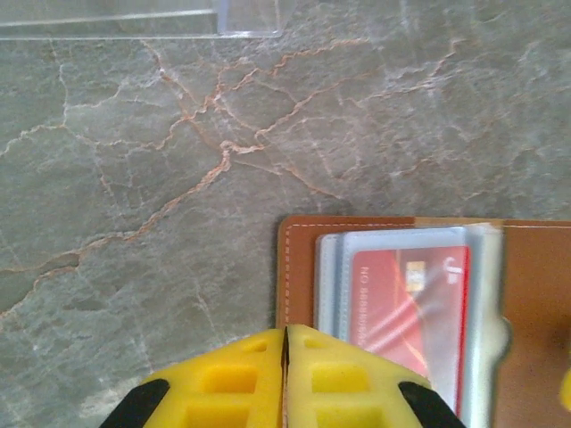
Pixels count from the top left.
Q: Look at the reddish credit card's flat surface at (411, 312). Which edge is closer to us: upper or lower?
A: the upper edge
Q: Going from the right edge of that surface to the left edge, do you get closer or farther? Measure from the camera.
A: closer
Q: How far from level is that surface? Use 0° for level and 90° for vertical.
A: 1 degree
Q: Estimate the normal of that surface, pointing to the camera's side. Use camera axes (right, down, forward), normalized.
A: (0.38, 0.08, -0.92)
